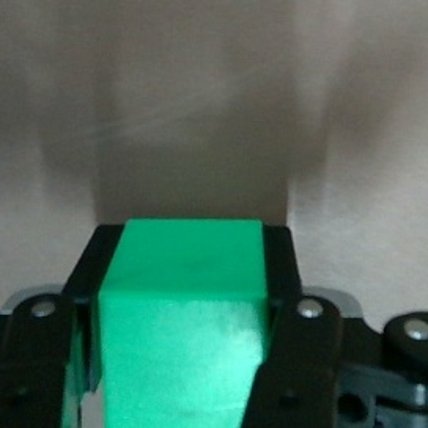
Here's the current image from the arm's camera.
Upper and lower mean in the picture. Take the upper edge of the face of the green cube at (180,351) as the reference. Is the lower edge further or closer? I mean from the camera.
Further.
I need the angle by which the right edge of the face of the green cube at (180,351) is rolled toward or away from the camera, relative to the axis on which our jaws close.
4° away.
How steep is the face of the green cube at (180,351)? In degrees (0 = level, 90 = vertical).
8°.
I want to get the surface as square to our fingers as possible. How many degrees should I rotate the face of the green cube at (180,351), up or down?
Turn it 3° up.
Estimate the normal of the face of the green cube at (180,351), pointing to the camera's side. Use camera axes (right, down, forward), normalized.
[0.03, 0.37, -0.93]
